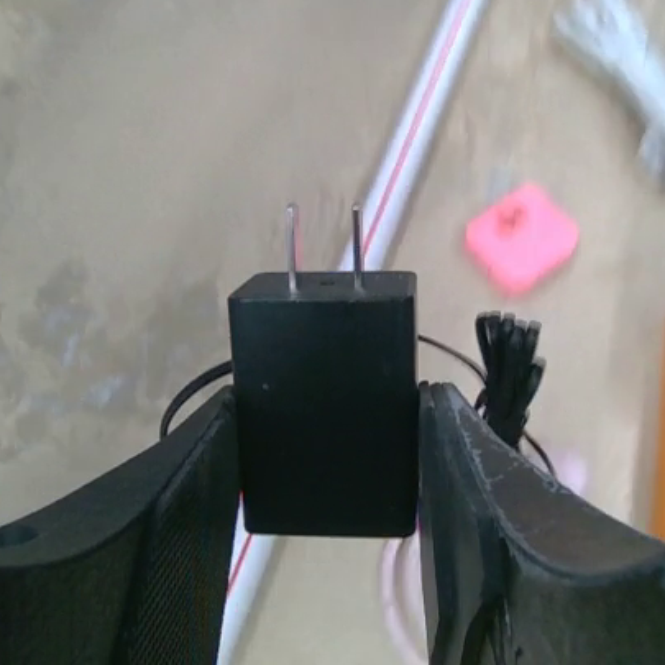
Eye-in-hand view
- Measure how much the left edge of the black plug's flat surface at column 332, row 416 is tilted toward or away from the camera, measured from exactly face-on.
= away by 5°
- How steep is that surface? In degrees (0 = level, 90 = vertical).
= 38°
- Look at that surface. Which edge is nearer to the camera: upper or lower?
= upper
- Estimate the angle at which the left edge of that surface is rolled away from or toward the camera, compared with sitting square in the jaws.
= away by 1°
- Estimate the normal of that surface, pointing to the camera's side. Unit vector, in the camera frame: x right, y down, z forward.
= [-0.08, 0.29, -0.95]
